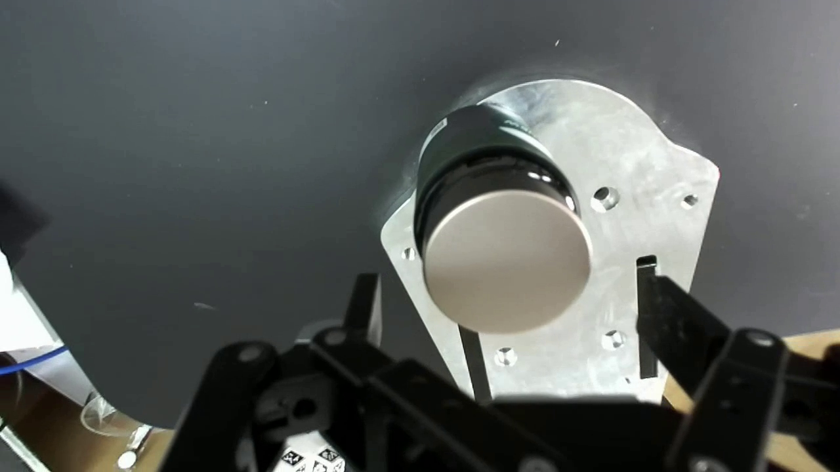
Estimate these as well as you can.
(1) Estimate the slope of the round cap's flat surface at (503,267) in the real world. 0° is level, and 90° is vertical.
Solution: 4°
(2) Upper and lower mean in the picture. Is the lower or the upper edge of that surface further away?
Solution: Lower
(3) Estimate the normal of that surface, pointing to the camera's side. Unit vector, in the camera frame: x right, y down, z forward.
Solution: [-0.06, 0.40, -0.92]
